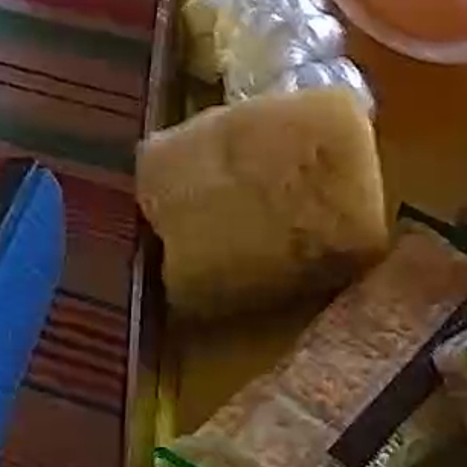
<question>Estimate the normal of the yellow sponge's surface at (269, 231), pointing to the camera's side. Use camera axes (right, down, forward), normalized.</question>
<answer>x=0.20, y=0.76, z=-0.62</answer>
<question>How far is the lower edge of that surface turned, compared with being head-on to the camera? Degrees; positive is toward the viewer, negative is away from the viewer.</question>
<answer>-51</answer>
